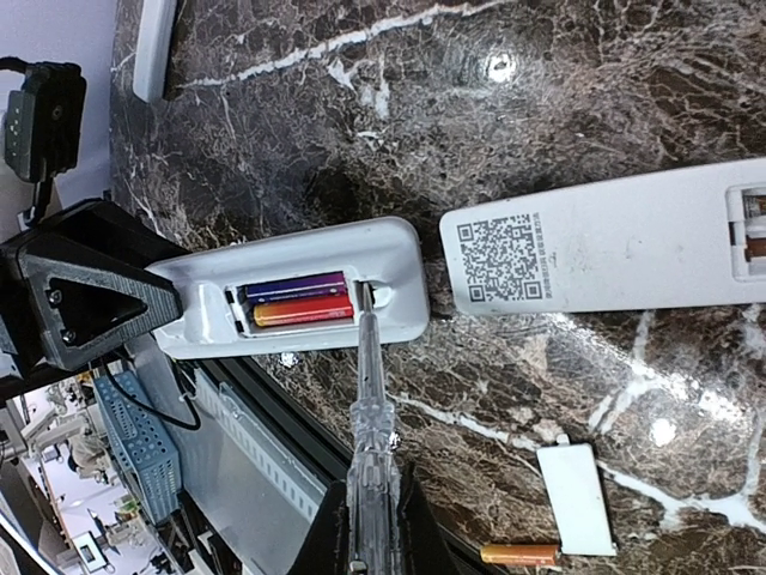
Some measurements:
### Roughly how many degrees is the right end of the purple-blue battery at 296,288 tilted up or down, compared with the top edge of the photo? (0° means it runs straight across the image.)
Up by 7 degrees

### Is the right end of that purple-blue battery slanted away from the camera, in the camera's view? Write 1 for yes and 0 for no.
0

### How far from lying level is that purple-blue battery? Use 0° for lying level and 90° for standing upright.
32 degrees

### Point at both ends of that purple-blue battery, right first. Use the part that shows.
345,282 and 246,295

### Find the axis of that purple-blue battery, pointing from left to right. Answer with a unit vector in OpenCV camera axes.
x=0.98, y=-0.12, z=-0.18

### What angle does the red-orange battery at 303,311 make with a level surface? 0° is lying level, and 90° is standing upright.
34 degrees

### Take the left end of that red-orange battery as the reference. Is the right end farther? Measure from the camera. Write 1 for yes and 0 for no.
0

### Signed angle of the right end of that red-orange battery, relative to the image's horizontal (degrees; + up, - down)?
8

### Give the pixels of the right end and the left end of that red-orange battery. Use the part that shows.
352,304 and 254,317

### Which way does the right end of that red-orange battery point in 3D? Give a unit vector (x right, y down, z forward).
x=0.98, y=-0.14, z=-0.16

